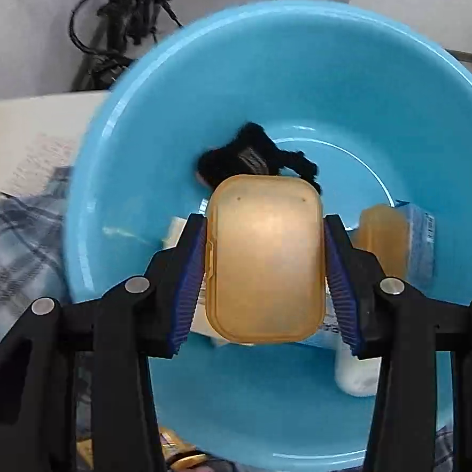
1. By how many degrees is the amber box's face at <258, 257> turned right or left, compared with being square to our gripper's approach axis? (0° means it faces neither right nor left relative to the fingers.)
9° right
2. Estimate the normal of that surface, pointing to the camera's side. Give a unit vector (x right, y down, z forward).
[0.06, -0.06, -1.00]
